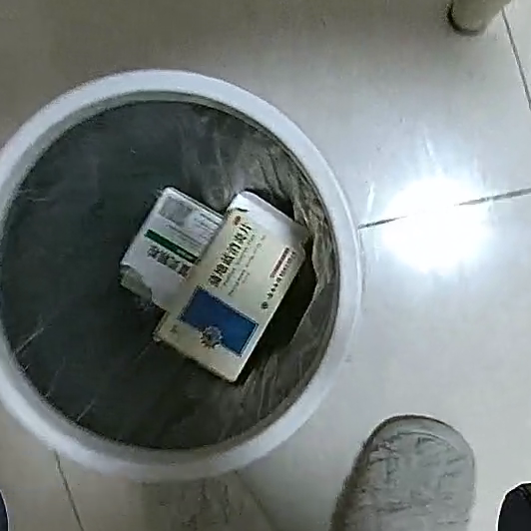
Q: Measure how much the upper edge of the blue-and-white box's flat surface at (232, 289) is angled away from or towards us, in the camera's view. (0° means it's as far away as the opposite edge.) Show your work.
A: Normal (right, down, forward): x=0.10, y=-0.11, z=-0.99
Result: away by 4 deg
